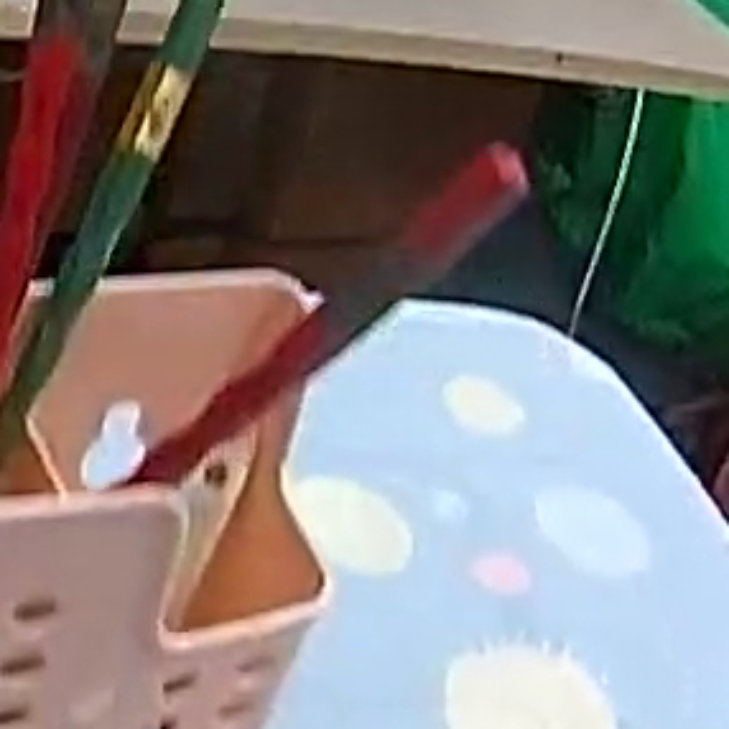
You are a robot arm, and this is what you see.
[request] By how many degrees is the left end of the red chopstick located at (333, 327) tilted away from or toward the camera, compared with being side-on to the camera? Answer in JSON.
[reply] {"direction": "away", "degrees": 31}
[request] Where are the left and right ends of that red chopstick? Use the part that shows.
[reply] (135, 488) and (522, 160)
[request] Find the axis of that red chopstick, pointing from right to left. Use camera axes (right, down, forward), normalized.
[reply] (-0.69, 0.52, 0.50)
